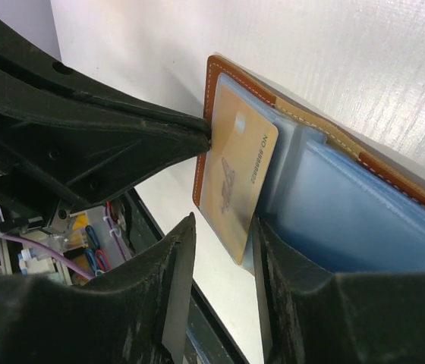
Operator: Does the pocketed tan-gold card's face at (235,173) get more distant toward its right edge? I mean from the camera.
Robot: no
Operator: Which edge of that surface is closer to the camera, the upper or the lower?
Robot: the upper edge
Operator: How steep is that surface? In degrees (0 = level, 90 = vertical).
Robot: 7 degrees
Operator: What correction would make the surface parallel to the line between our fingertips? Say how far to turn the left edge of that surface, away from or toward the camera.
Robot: turn it toward the camera by 60 degrees
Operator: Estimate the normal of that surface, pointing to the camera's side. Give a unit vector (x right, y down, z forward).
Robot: x=-0.90, y=0.17, z=-0.40
